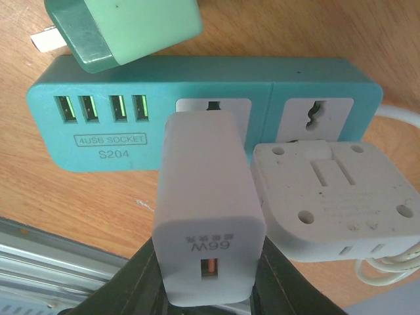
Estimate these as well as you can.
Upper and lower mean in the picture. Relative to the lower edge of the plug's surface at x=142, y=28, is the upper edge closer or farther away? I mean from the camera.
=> closer
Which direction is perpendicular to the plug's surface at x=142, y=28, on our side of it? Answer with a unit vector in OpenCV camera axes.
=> x=0.21, y=0.62, z=-0.75
